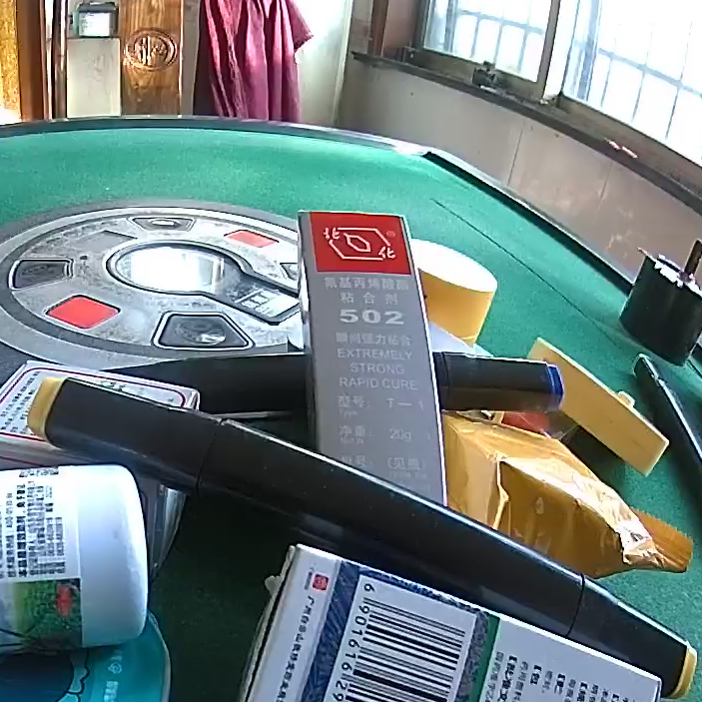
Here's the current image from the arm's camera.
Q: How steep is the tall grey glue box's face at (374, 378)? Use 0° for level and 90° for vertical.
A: 30 deg
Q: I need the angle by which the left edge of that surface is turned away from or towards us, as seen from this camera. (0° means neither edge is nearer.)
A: 7 deg towards us
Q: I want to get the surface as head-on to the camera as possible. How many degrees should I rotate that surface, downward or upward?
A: turn it 29 deg downward
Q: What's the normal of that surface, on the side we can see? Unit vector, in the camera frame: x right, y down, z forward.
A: (0.07, -0.53, -0.85)
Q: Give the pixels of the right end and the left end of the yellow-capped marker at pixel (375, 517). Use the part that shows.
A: (692, 676) and (35, 401)
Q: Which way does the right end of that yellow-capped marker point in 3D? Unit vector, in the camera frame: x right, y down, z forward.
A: (0.94, 0.33, 0.04)
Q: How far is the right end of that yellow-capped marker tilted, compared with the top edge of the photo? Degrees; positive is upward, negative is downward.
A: -23
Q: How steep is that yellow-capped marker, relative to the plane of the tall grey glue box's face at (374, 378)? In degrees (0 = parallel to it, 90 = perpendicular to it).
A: 8 deg
